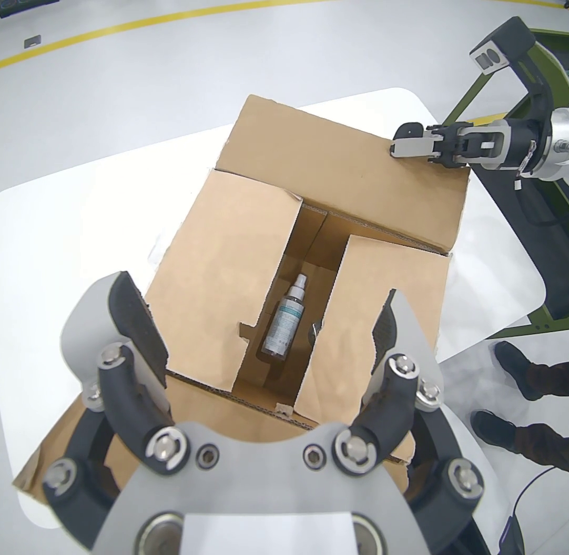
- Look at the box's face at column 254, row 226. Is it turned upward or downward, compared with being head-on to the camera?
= Up.
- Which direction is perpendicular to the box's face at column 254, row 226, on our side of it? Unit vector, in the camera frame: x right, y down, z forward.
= [0.12, -0.28, -0.95]
